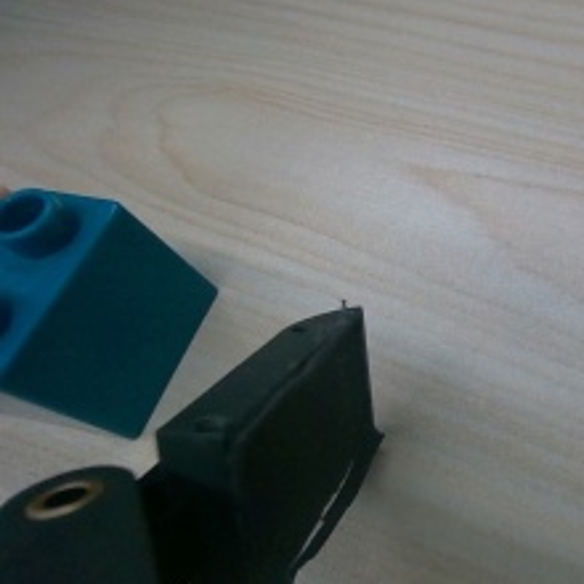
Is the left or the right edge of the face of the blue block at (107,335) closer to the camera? left
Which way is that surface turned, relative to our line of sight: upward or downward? down
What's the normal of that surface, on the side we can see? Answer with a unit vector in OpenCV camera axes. x=0.85, y=0.17, z=-0.50
